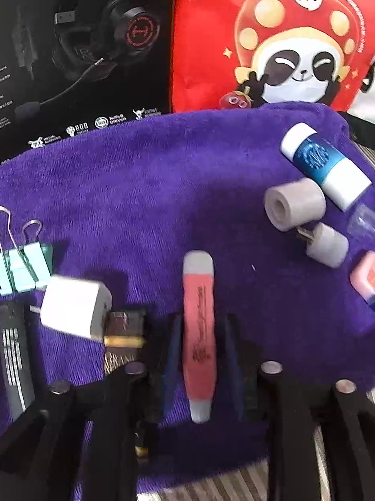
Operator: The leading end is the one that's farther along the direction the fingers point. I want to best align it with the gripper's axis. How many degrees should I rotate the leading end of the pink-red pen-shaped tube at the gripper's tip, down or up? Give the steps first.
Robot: Ends: upper (197, 251); lower (200, 423)
Axis, lower to upper (right, down, forward): x=0.01, y=-0.90, z=0.43
Fingers: x=0.05, y=-0.23, z=0.97
Result: turn it down by 51 degrees
